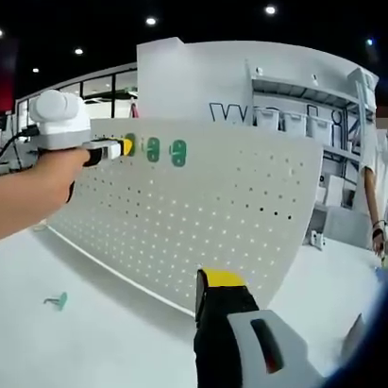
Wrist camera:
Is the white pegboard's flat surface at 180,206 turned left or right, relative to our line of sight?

Left

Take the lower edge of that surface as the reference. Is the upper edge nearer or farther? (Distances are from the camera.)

Nearer

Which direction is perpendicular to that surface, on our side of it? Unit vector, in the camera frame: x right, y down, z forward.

[-0.33, 0.20, -0.92]

